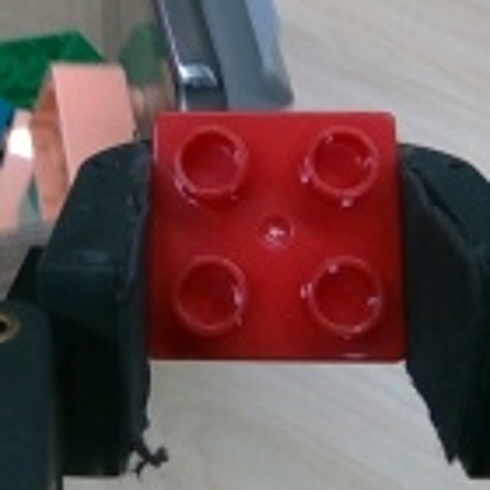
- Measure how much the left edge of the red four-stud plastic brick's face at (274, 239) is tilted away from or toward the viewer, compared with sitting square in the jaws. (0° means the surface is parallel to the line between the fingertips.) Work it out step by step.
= Normal (right, down, forward): (-0.01, -0.13, -0.99)
Line between the fingertips: (1.00, 0.00, 0.06)
Result: away by 4 degrees
